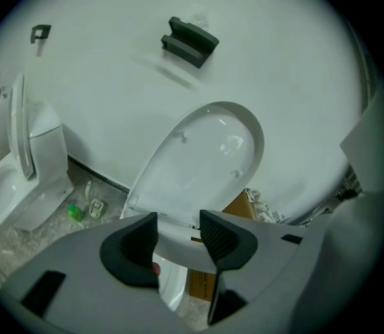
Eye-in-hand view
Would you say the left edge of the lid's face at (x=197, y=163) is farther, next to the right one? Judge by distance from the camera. no
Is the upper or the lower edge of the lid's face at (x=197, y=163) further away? the lower edge
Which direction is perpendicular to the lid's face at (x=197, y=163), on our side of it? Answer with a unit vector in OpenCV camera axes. x=0.13, y=0.52, z=-0.84
